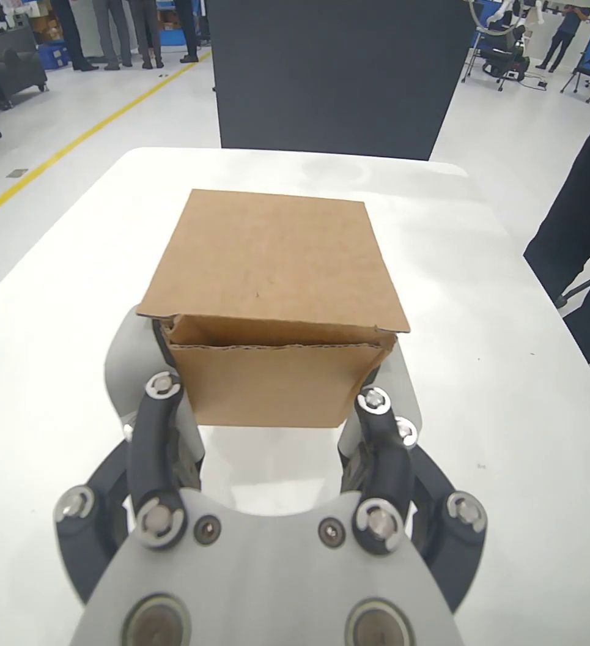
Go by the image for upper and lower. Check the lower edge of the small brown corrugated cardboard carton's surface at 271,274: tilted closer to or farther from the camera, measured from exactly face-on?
closer to the camera
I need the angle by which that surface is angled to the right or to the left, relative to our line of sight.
6° to the right
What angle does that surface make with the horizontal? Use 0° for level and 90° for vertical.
4°
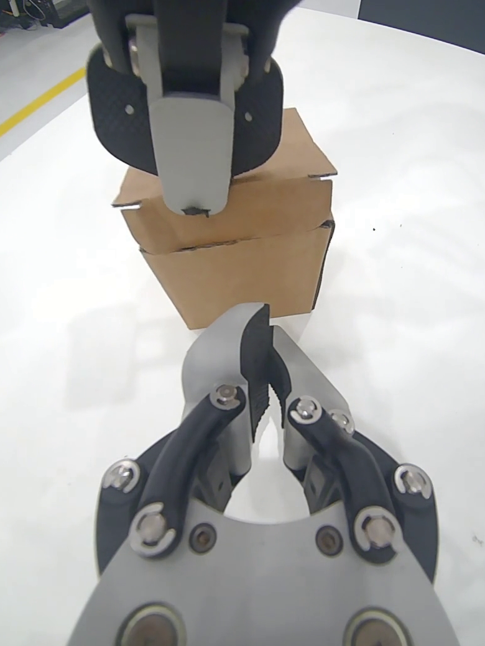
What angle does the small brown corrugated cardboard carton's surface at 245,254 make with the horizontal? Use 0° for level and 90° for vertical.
78°
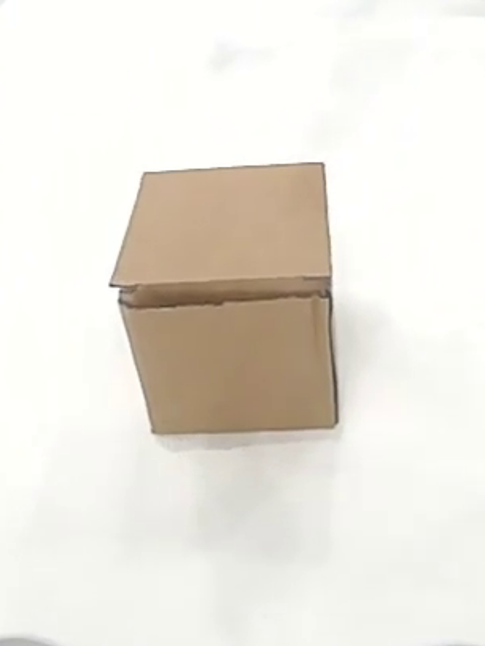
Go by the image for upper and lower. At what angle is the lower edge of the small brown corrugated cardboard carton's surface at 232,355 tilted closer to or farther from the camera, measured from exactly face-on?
48° farther from the camera
